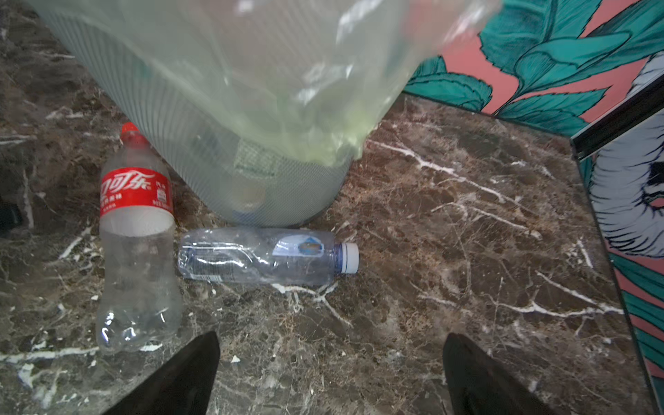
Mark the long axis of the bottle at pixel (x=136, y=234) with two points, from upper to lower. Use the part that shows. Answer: (x=136, y=123) and (x=137, y=349)
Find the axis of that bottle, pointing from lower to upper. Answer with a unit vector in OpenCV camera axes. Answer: x=-0.26, y=-0.91, z=0.33
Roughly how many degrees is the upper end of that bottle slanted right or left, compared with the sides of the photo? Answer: 0 degrees
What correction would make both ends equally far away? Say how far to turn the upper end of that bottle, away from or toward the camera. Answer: Turn it 22 degrees toward the camera
